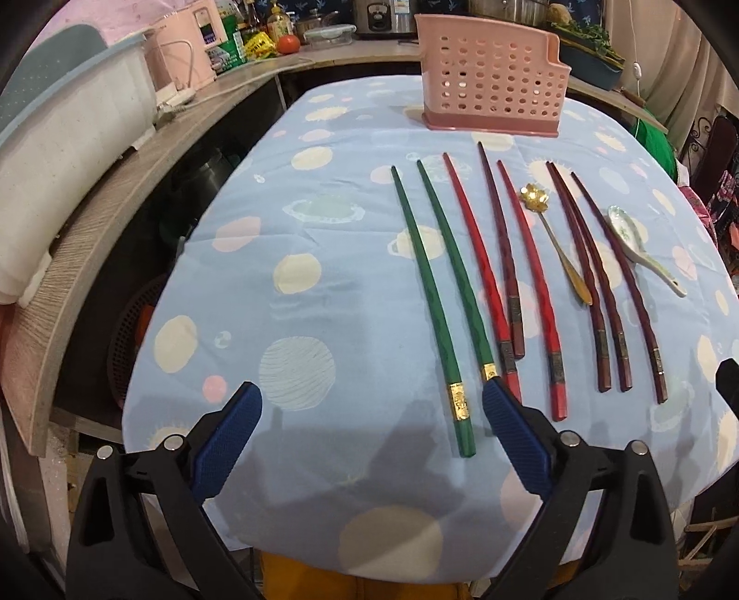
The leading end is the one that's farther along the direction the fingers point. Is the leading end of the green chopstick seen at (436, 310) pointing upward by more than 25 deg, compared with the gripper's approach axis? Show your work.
Ends: upper (392, 166); lower (468, 457)
Axis, lower to upper (right, down, forward): [-0.12, -0.85, 0.52]
Fingers: [-0.01, -0.27, 0.96]
Result: yep
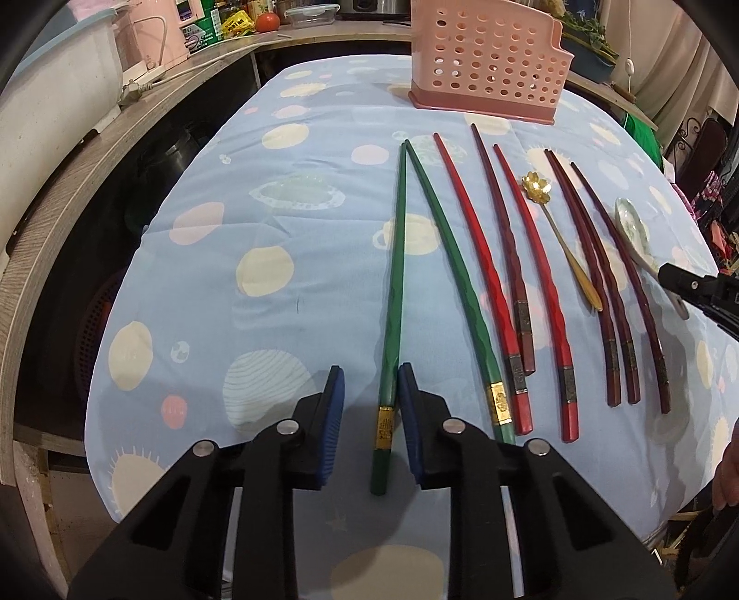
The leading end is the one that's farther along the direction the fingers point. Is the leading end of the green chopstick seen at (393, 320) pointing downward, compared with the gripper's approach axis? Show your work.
Ends: upper (403, 143); lower (377, 496)
Axis, lower to upper (right, down, forward): [0.10, -0.88, 0.46]
Fingers: [-0.01, -0.27, 0.96]
Result: nope
